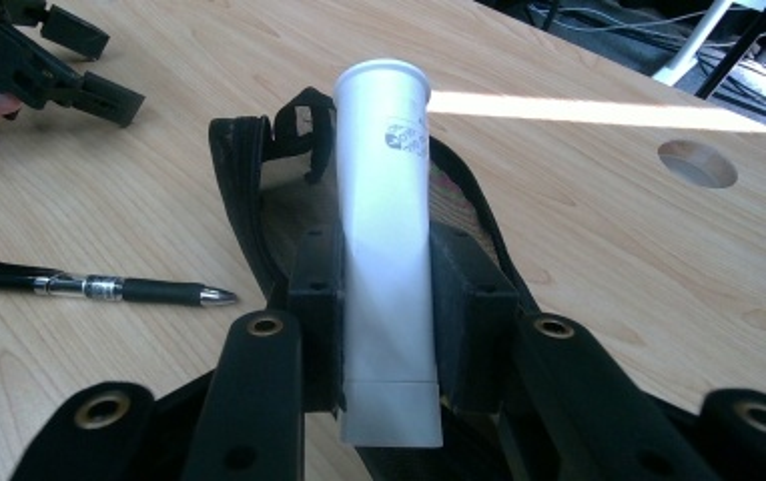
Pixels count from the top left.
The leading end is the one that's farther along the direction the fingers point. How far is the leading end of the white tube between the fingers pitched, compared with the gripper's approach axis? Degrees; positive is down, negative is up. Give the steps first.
Ends: upper <379, 60>; lower <393, 446>
Axis, lower to upper (right, down, forward): (-0.03, -0.96, 0.29)
Fingers: (-0.10, -0.31, 0.95)
Result: -55
